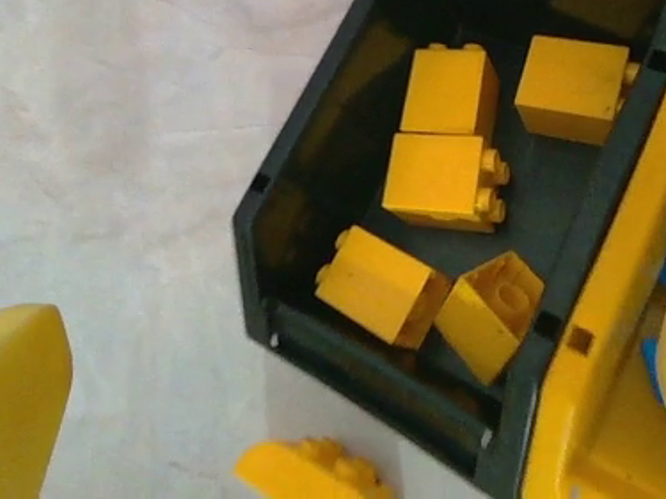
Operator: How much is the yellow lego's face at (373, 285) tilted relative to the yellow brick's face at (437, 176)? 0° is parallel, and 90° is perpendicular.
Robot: 3°
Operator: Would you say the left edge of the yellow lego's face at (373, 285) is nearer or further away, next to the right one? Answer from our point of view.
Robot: Further away
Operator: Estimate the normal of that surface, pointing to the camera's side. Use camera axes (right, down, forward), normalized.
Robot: x=-0.41, y=-0.21, z=-0.89
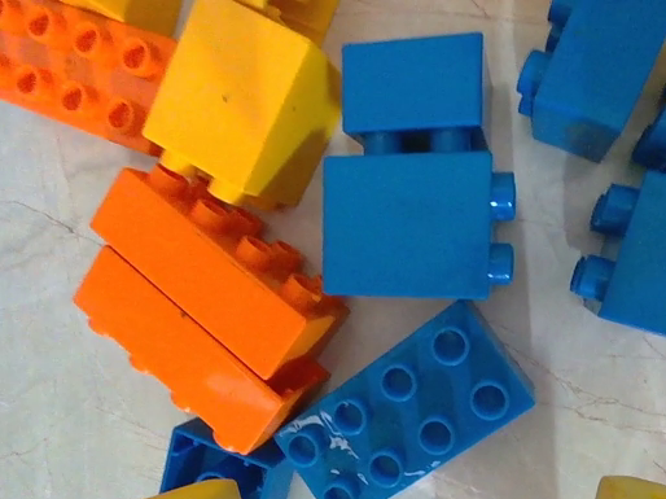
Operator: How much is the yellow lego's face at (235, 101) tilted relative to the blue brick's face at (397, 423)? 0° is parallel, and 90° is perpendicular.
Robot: 1°
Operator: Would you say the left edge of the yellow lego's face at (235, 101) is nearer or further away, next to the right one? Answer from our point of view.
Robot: Further away
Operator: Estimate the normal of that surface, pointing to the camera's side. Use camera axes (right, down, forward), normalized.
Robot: x=-0.35, y=-0.01, z=-0.93
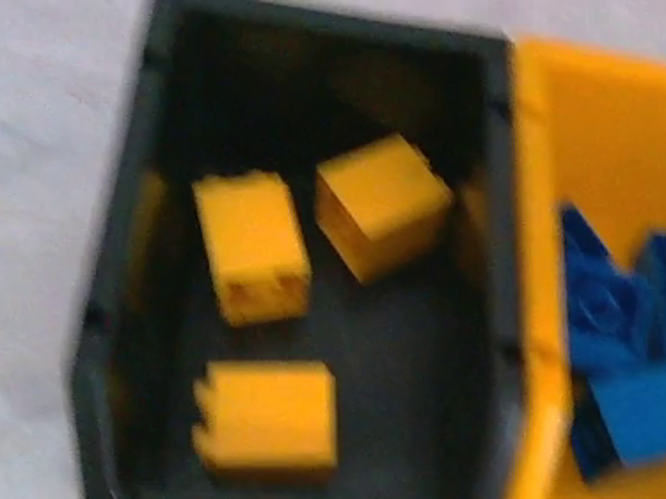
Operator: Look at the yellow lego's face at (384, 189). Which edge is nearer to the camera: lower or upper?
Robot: Lower
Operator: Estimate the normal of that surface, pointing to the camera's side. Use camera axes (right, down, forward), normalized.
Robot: x=0.05, y=-0.55, z=-0.83
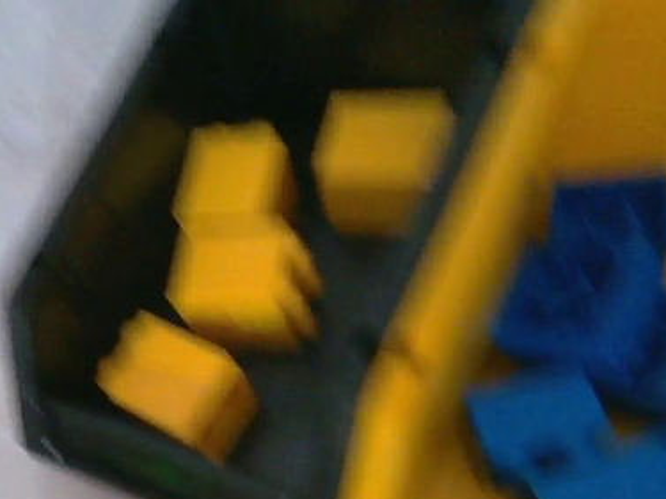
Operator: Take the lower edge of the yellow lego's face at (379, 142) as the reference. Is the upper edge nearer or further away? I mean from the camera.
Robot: Further away
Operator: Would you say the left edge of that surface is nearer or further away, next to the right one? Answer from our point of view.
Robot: Further away
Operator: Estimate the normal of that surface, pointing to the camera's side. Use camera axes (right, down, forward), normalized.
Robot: x=-0.17, y=-0.51, z=-0.84
